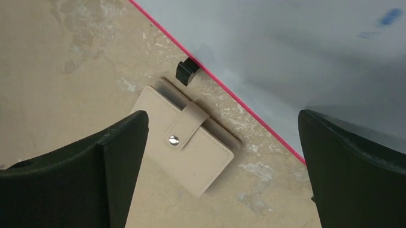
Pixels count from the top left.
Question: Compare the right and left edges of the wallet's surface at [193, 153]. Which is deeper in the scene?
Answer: left

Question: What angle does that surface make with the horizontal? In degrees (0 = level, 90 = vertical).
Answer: 1 degree

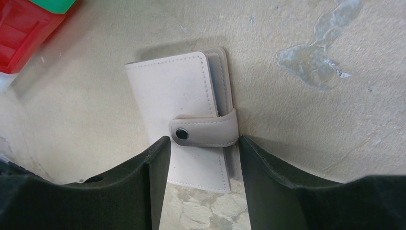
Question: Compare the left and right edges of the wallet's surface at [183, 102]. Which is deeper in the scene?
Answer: left

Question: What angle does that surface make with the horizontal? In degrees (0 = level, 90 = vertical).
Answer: 5 degrees

